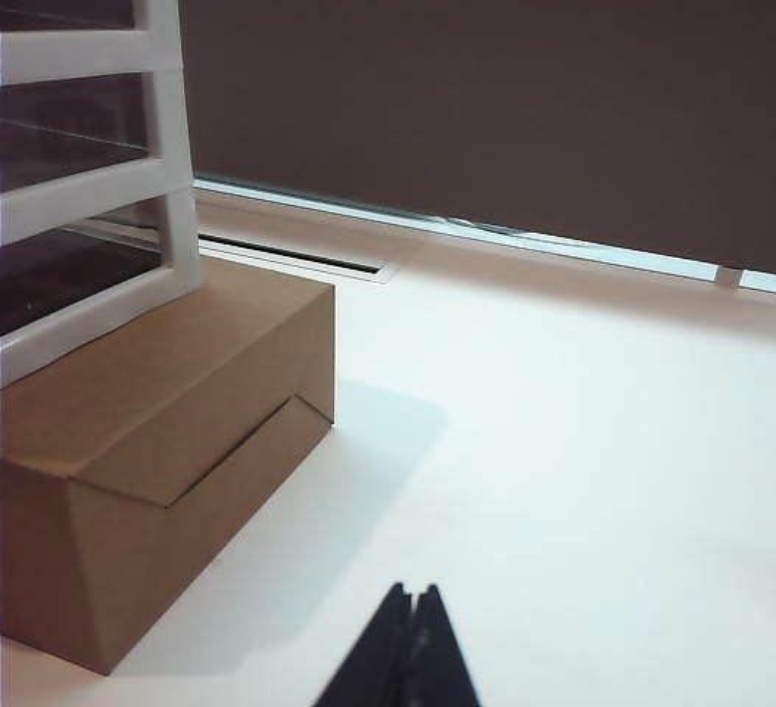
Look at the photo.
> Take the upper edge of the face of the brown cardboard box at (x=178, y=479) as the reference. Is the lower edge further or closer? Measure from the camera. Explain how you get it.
Normal (right, down, forward): x=0.91, y=0.22, z=-0.35
Result: Further
